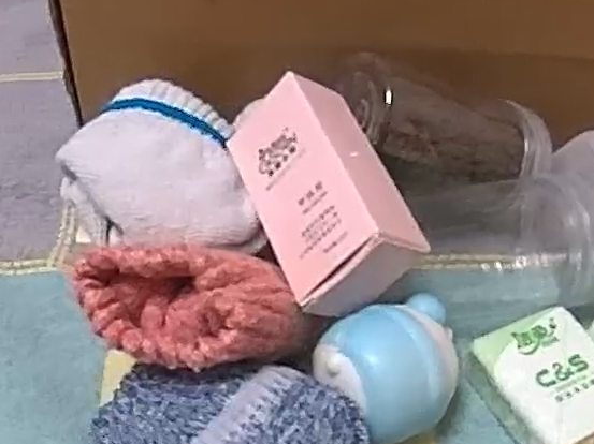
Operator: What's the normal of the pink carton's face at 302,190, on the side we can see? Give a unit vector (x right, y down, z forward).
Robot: (-0.68, -0.23, -0.70)
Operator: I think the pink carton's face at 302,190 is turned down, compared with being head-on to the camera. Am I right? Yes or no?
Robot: No
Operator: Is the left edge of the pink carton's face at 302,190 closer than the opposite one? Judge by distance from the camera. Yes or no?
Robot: No
